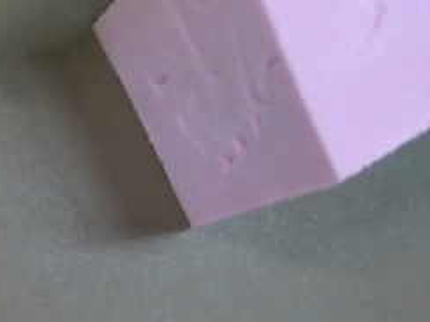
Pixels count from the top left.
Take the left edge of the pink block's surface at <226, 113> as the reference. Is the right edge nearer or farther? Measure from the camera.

nearer

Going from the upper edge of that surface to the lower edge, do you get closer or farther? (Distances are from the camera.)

farther

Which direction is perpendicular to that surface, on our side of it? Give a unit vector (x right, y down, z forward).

[-0.76, 0.41, -0.51]

